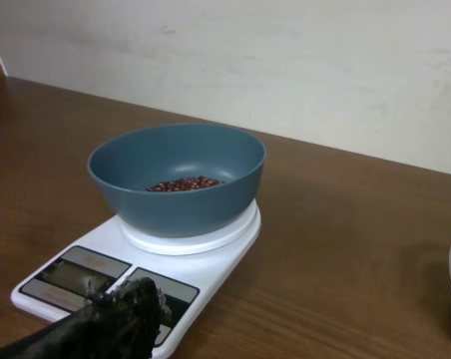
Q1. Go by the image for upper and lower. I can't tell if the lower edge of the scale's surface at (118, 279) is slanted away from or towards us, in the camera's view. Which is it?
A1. towards us

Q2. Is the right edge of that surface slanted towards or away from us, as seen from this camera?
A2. towards us

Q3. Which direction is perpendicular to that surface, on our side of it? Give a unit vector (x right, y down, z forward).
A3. [-0.08, -0.82, -0.57]

